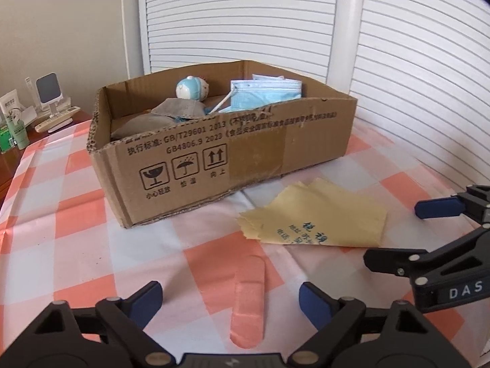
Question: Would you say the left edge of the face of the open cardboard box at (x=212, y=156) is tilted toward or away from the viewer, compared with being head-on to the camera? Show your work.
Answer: Normal (right, down, forward): x=0.49, y=0.55, z=-0.68
Result: Toward

